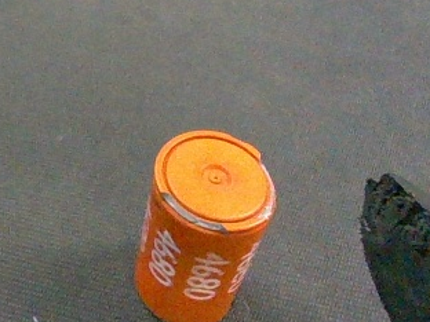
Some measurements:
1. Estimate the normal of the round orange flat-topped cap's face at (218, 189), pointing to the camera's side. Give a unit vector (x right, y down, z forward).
(0.21, -0.62, -0.76)
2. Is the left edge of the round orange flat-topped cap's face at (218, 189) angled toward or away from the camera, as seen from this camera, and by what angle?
Toward the camera by 16 degrees.
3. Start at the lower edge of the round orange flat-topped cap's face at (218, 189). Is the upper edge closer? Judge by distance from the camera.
No.
